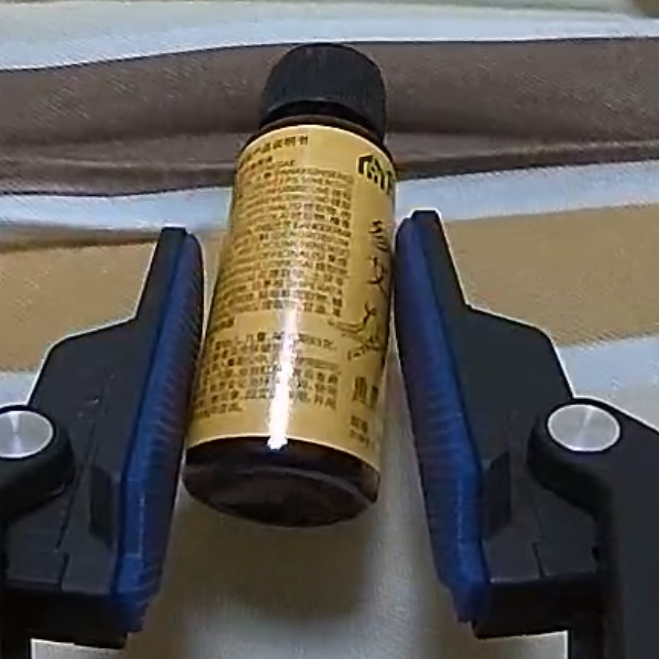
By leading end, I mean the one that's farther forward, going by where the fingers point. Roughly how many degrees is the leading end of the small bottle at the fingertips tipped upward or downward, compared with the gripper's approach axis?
Upward by 28 degrees.

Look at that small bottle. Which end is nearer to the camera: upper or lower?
The lower end.

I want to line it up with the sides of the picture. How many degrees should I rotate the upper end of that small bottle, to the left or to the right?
Turn it to the left by 8 degrees.

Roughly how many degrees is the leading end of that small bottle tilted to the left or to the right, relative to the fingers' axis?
To the right by 8 degrees.

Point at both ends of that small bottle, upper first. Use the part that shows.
[336, 46] and [271, 524]

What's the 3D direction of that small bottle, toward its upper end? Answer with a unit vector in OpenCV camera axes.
[0.10, -0.87, 0.48]

